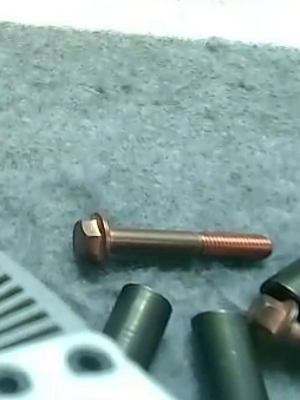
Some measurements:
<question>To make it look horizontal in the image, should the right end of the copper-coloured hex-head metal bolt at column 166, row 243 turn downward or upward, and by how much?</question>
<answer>turn it 3° upward</answer>
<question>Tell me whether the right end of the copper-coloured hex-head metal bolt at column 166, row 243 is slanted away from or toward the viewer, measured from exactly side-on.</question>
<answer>away from the viewer</answer>
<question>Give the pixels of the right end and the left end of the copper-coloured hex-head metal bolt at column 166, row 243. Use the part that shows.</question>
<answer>column 272, row 248 and column 73, row 238</answer>
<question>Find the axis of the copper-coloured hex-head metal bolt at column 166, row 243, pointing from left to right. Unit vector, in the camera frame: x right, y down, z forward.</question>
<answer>(0.90, 0.02, 0.43)</answer>
